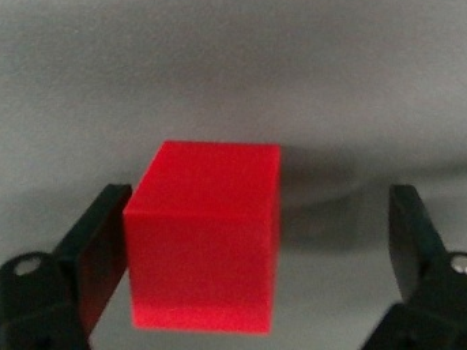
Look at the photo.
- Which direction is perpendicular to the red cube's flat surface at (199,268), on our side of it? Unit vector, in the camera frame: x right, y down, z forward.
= [-0.10, 0.48, -0.87]
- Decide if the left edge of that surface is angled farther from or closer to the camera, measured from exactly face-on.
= Farther.
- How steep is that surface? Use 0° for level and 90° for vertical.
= 2°.
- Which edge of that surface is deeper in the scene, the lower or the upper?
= The lower edge.
